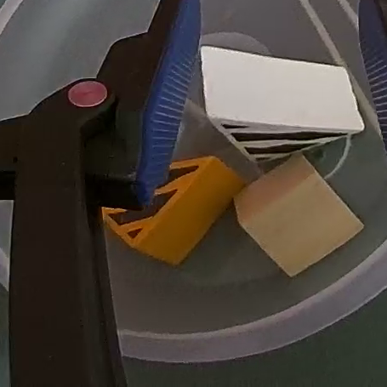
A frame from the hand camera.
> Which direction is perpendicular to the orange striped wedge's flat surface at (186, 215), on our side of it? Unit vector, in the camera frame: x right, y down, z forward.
(0.60, 0.54, -0.59)
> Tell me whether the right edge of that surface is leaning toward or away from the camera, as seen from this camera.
away
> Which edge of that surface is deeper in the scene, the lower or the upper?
lower
